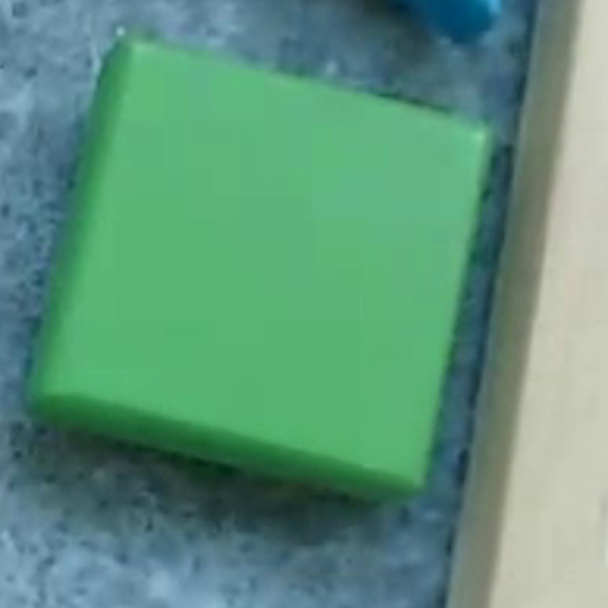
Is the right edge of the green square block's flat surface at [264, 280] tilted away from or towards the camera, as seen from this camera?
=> away
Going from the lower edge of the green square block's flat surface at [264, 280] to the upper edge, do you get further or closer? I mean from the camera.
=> further
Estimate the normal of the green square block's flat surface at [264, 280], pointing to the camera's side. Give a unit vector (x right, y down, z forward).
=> [0.36, -0.24, -0.90]
